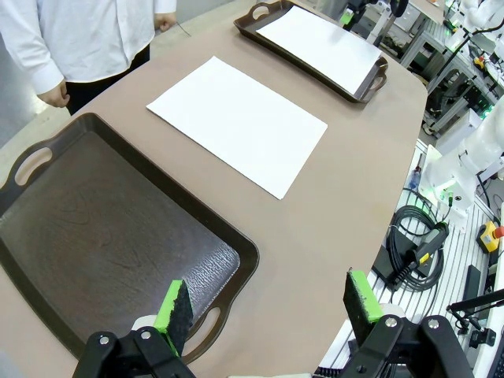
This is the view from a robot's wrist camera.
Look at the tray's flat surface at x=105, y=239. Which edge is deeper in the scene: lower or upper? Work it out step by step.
Normal (right, down, forward): x=0.23, y=-0.43, z=-0.87
Result: Upper
